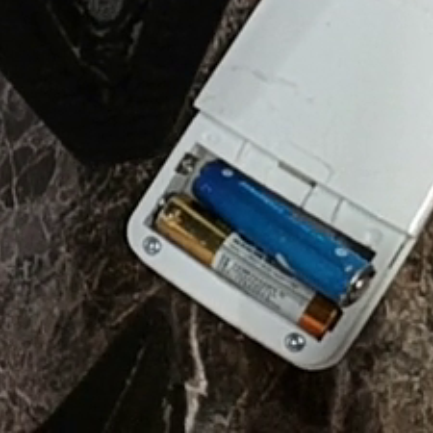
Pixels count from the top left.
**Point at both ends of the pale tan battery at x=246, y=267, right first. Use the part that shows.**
x=333, y=326 and x=161, y=204

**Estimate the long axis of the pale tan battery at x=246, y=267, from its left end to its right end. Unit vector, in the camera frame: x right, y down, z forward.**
(0.76, 0.55, -0.35)

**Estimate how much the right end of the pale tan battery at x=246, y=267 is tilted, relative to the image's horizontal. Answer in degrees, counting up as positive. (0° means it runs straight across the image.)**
-35

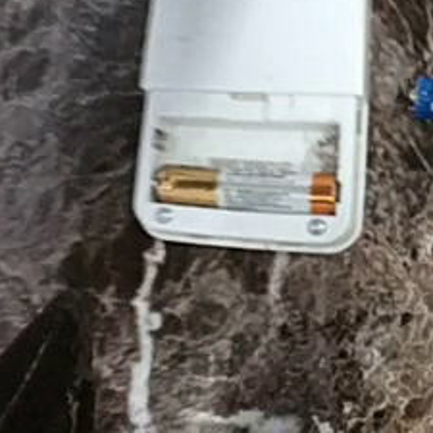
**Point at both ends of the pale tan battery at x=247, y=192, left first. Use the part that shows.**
x=155, y=182 and x=339, y=198

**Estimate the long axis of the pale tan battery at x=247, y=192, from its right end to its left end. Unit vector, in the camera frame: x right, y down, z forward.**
(-0.95, -0.10, 0.31)

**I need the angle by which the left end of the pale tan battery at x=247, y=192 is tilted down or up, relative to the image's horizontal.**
5 degrees up

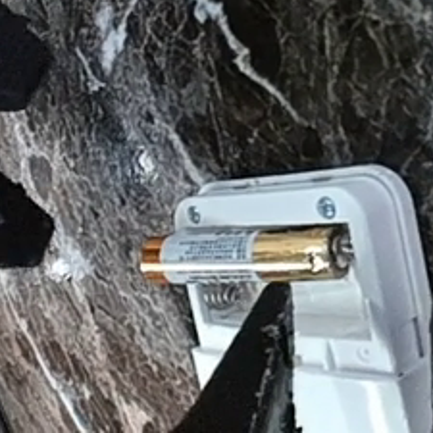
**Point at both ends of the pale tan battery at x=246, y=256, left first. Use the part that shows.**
x=141, y=257 and x=351, y=251

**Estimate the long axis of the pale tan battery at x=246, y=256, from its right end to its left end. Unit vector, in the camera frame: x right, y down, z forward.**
(-0.79, 0.06, 0.61)

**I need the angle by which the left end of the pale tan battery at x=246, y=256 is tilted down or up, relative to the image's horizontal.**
2 degrees down

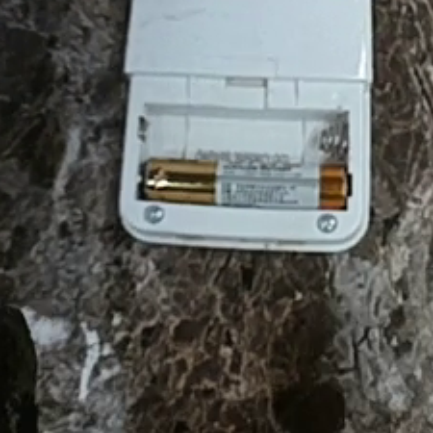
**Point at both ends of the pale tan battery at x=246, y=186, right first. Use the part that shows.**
x=351, y=190 and x=141, y=179

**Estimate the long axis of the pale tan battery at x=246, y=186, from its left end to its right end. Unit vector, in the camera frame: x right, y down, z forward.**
(0.99, 0.07, -0.14)

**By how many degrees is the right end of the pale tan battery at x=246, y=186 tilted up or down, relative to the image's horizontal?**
3 degrees down

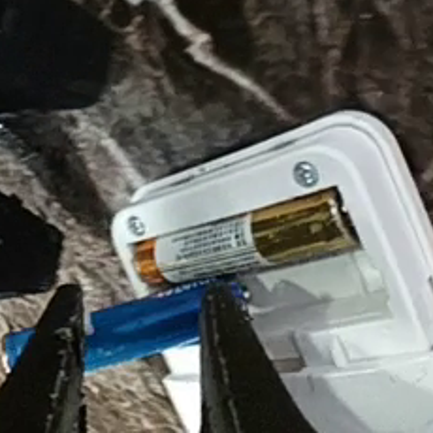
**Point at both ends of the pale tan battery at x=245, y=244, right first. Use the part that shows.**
x=353, y=215 and x=135, y=267

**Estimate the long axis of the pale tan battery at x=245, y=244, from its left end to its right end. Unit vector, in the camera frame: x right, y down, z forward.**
(0.78, -0.21, -0.59)

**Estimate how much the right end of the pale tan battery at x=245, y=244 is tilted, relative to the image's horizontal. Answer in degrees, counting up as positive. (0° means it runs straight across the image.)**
13

